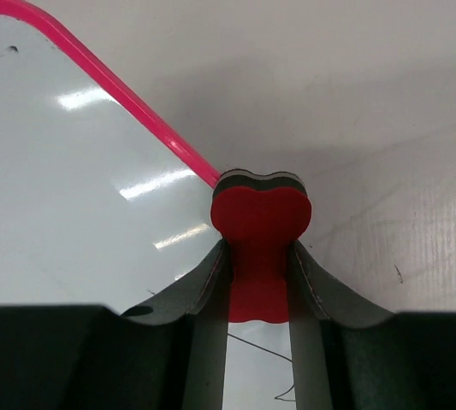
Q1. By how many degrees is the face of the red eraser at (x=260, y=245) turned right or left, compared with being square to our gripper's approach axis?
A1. Right by 2 deg

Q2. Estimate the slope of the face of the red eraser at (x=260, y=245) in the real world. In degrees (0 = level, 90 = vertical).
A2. 32 deg

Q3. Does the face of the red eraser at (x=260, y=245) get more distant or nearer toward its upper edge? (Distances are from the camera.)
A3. Nearer

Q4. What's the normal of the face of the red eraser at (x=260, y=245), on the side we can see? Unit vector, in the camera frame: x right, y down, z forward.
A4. [-0.06, 0.43, -0.90]

